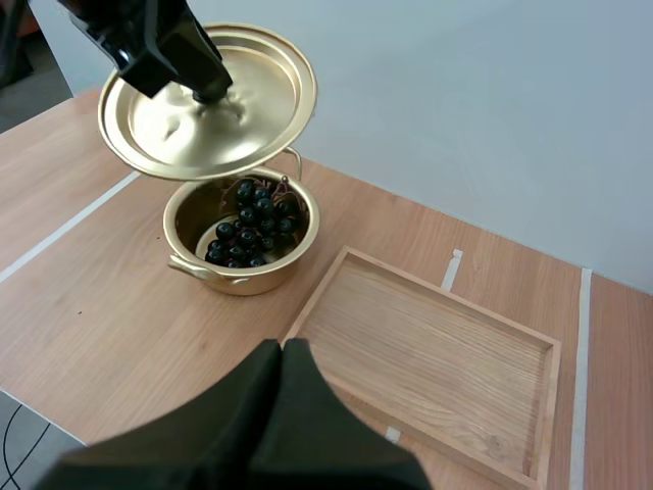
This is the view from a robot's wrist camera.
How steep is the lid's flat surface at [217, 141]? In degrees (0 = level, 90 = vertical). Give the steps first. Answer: Normal (right, down, forward): x=0.00, y=-0.47, z=-0.89
Up: x=0.08, y=-0.64, z=-0.76
Result: 13°
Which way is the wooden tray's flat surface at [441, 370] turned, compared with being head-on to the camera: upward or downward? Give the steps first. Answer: Normal (right, down, forward): x=0.09, y=-0.64, z=-0.77
Result: up
